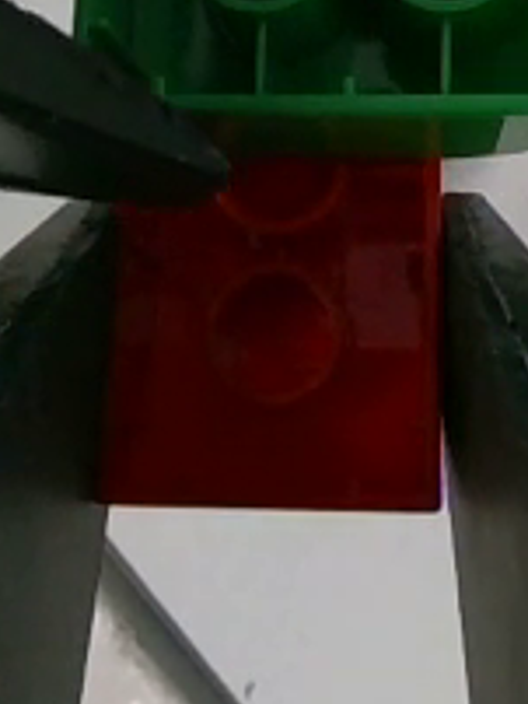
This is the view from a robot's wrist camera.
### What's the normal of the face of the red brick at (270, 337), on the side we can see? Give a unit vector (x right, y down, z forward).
x=-0.09, y=-0.09, z=-0.99

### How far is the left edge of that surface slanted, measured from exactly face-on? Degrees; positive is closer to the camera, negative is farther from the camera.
-5

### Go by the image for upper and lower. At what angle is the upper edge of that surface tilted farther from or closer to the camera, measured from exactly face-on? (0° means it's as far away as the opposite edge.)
6° farther from the camera

